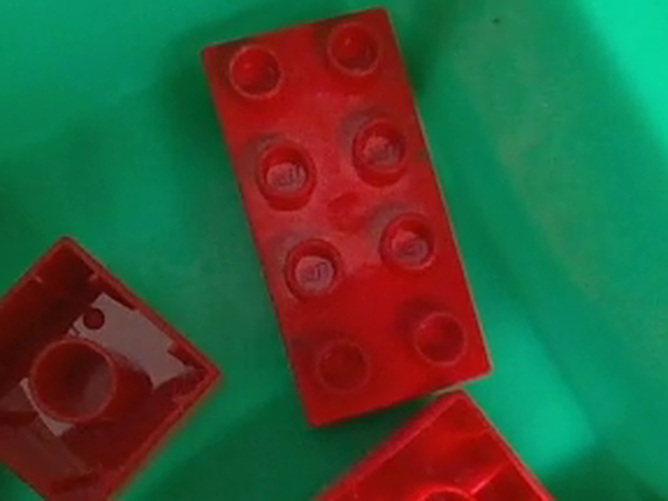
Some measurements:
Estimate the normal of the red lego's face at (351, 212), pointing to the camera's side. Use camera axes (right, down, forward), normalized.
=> (0.03, -0.16, -0.99)
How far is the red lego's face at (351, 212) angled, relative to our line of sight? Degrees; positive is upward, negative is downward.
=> 12
